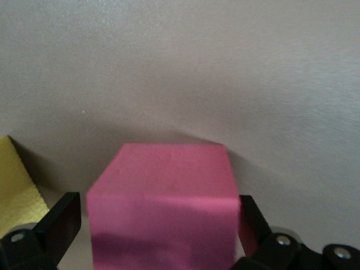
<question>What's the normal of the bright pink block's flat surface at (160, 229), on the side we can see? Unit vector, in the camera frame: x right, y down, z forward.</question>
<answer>x=-0.05, y=0.30, z=-0.95</answer>
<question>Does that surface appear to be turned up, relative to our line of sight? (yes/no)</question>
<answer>No.</answer>
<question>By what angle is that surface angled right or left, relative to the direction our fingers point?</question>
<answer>Left by 4 deg.</answer>
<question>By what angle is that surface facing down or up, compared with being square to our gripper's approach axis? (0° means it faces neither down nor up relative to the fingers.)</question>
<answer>Down by 6 deg.</answer>
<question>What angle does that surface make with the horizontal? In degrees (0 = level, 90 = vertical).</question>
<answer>1 deg.</answer>
